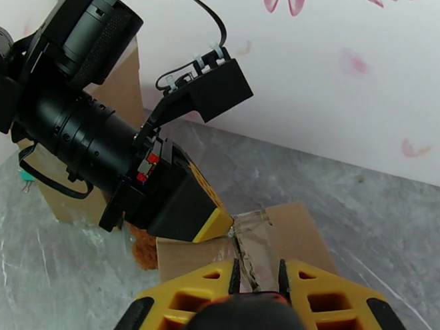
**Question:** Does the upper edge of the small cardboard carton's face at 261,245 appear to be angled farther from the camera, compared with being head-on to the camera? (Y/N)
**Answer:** Y

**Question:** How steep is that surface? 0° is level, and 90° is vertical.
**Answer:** 5°

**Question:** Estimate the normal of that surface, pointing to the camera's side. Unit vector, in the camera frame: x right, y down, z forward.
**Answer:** (-0.08, -0.77, -0.63)

